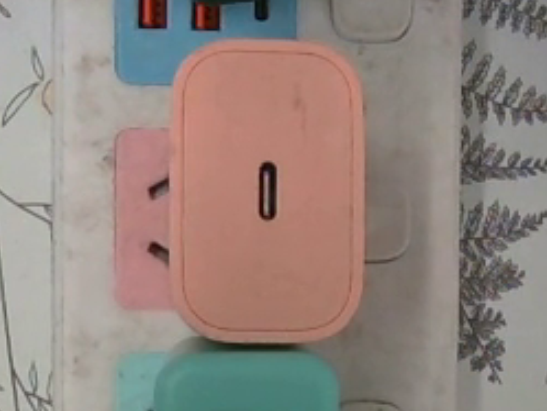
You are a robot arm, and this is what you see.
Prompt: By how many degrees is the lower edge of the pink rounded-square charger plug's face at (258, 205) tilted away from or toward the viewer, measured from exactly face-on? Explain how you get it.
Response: Normal (right, down, forward): (0.09, -0.14, -0.99)
Result: 8 degrees toward

